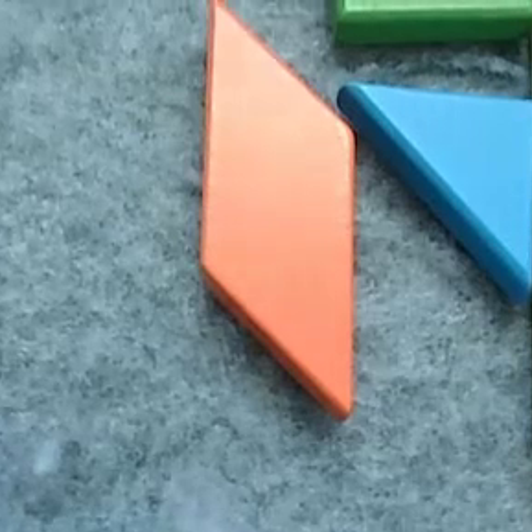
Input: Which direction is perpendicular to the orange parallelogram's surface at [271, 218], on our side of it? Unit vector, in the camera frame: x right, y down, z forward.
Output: x=0.02, y=-0.35, z=-0.94
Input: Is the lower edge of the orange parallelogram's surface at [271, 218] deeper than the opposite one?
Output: No
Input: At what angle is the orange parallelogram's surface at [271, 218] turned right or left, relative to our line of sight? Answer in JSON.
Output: {"direction": "right", "degrees": 2}
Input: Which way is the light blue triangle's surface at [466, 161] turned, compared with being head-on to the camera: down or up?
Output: Up
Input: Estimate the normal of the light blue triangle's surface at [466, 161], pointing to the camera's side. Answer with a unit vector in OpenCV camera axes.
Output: x=0.05, y=-0.36, z=-0.93
